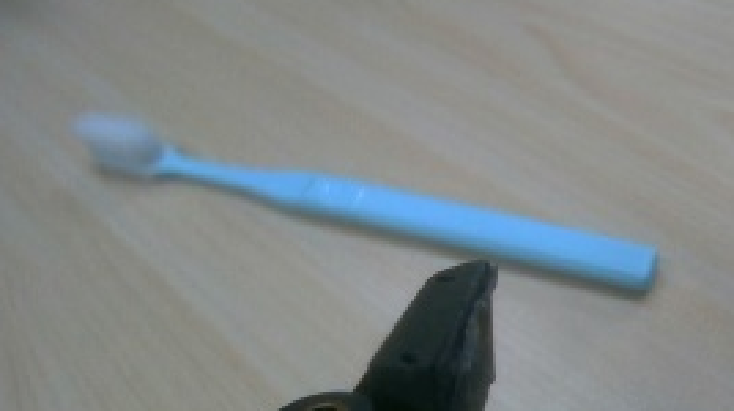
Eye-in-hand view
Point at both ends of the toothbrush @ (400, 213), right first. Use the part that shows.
(655, 269) and (69, 141)

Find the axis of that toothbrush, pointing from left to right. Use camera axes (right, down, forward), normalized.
x=0.80, y=0.17, z=-0.58

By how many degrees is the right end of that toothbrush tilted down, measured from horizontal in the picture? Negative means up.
12

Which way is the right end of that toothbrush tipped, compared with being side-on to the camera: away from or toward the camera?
Toward the camera

